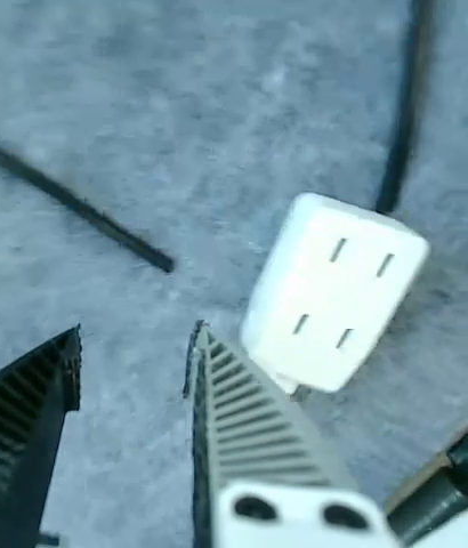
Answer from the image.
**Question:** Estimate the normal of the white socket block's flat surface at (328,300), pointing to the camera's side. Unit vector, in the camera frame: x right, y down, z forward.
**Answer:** (0.06, 0.36, -0.93)

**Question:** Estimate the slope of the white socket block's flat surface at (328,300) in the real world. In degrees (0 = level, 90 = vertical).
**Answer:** 1 degree

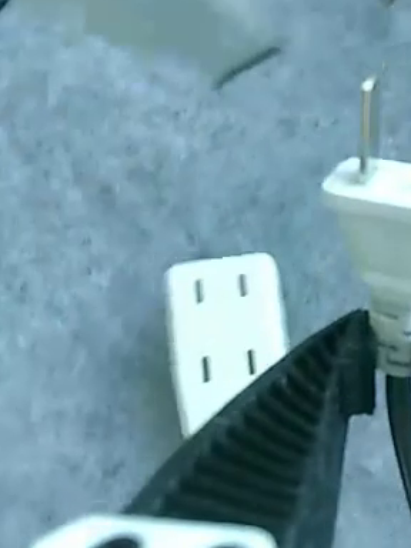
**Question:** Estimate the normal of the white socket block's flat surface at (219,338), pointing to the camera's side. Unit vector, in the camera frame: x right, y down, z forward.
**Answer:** (-0.19, -0.27, -0.94)

